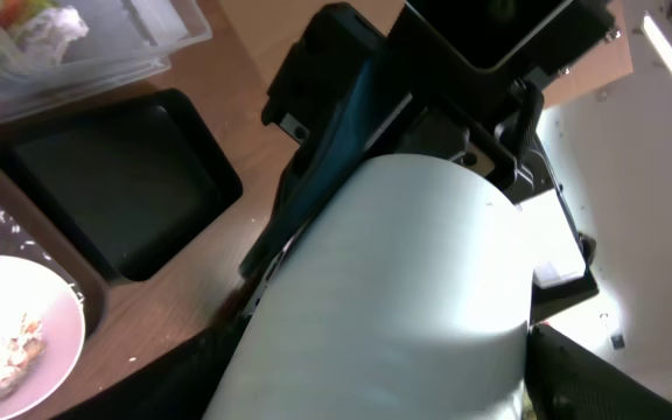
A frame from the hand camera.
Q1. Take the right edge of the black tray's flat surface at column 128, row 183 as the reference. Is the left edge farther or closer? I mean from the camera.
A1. closer

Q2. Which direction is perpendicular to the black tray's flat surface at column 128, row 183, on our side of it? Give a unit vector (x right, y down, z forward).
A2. x=0.86, y=-0.33, z=-0.39

